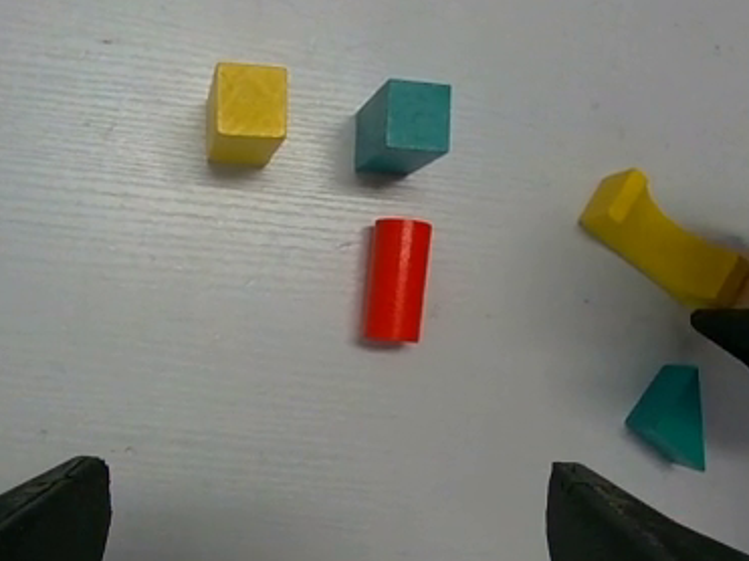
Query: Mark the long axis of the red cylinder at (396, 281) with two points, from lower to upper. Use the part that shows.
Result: (391, 344) and (401, 217)
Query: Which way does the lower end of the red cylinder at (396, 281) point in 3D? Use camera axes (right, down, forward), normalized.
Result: x=-0.08, y=1.00, z=-0.05
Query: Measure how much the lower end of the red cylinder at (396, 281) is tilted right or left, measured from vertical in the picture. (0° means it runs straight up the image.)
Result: left by 5°
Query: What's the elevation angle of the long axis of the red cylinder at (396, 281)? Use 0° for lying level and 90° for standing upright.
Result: 0°
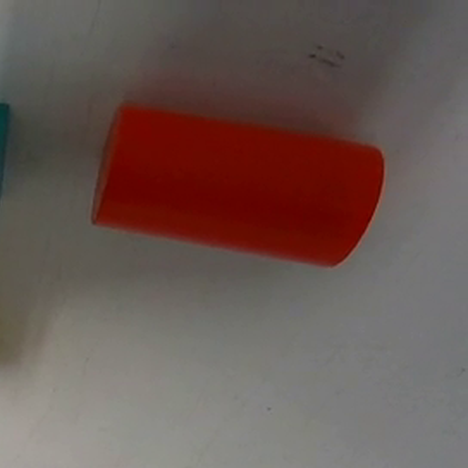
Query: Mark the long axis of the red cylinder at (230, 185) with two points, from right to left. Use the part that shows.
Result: (372, 216) and (103, 158)
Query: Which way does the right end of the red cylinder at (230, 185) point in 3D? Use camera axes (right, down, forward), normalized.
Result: x=0.92, y=0.27, z=0.28
